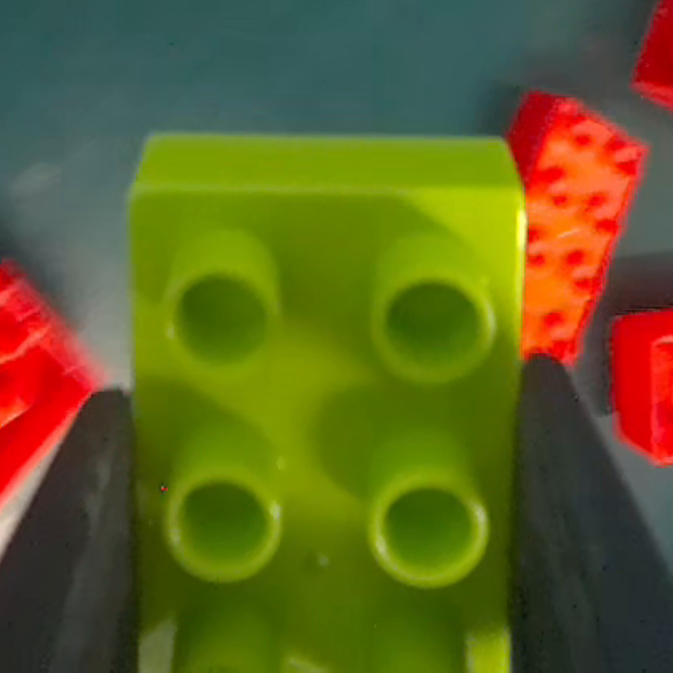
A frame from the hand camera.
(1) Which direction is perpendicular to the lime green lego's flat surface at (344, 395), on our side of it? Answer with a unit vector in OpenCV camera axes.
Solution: (-0.01, 0.43, -0.90)
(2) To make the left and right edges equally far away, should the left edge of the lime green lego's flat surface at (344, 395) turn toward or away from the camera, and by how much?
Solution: 0°.
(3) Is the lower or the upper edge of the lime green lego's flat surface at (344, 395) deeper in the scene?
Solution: Lower.
